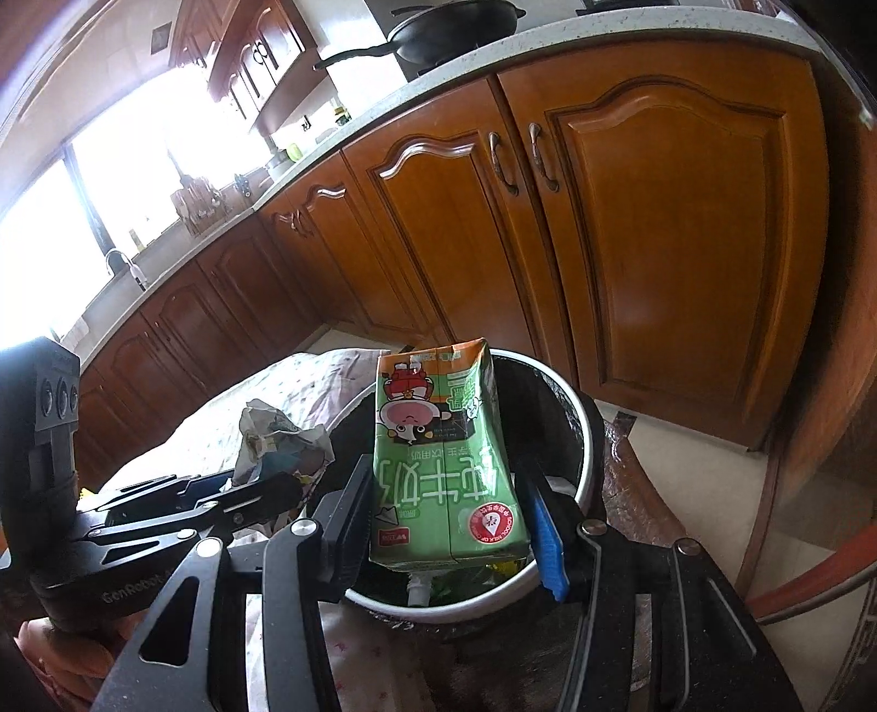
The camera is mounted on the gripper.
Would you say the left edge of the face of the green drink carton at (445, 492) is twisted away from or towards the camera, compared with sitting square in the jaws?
Away
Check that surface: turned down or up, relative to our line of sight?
Up
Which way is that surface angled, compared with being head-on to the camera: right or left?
Left
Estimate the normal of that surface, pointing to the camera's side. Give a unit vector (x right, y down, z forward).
(-0.20, -0.69, -0.70)
